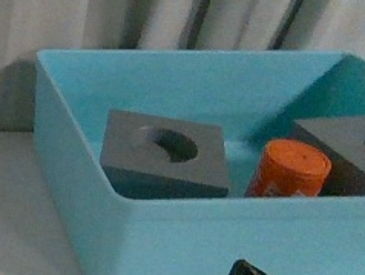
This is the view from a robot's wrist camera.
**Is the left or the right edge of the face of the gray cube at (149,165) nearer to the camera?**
Left.

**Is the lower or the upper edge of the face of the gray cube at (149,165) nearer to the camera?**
Lower.

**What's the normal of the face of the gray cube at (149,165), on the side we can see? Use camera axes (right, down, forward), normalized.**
x=0.24, y=-0.83, z=-0.50

